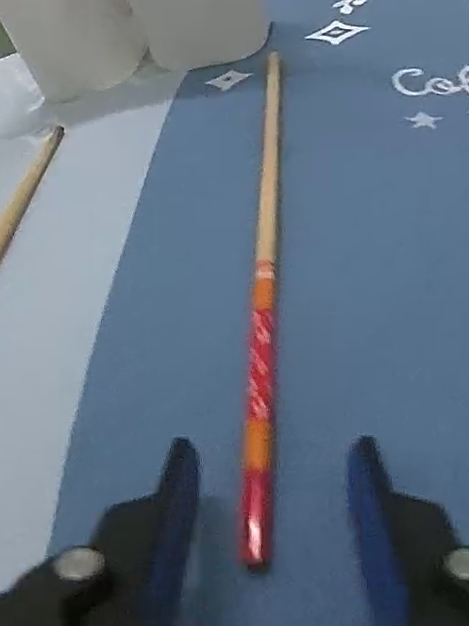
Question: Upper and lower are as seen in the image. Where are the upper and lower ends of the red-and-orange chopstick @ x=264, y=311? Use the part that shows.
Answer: x=275, y=52 and x=254, y=569

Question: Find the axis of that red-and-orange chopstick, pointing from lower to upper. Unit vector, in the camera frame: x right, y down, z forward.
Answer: [0.06, -0.77, 0.64]

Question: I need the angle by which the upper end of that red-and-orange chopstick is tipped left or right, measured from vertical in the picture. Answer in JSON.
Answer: {"direction": "right", "degrees": 2}

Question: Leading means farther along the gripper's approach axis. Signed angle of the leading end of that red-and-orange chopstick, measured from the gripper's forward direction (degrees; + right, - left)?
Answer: 1

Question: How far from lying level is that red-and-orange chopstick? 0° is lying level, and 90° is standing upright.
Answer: 0°

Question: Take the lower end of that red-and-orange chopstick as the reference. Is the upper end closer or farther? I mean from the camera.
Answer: farther

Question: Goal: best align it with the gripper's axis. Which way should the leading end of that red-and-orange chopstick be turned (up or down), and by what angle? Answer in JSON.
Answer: {"turn": "down", "degrees": 35}

